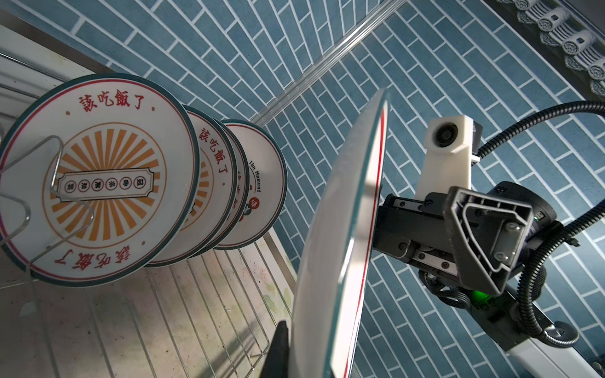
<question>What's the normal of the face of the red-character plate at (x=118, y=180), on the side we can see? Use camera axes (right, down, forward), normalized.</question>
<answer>(0.03, -0.26, -0.96)</answer>
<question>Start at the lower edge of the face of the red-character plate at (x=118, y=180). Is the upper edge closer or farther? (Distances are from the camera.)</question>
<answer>Farther.</answer>
